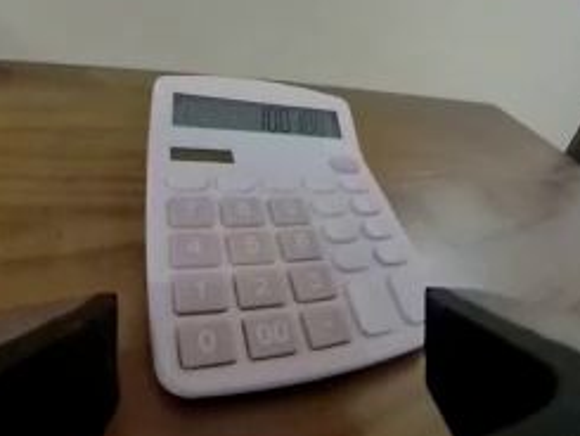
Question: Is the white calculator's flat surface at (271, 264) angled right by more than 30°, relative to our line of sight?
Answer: No

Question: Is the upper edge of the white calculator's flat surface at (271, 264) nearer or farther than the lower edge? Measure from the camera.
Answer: Farther

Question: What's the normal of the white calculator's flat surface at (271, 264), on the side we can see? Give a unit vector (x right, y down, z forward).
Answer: [0.28, -0.57, -0.77]

